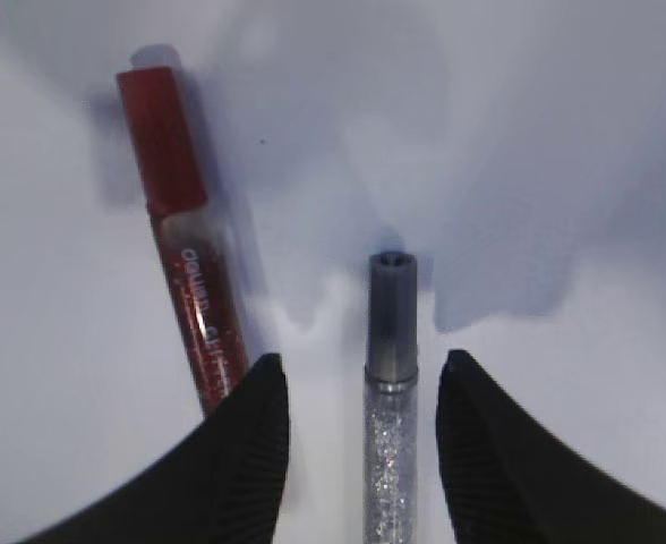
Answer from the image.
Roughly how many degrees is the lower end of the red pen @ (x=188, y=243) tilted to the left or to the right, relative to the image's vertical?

15 degrees to the right

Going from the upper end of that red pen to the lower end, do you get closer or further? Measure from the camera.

further

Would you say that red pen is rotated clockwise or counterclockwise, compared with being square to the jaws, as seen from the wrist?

counterclockwise

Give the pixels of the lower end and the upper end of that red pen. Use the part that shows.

(x=231, y=407) and (x=141, y=69)

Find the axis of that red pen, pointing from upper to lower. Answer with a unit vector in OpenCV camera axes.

(0.19, 0.94, 0.27)

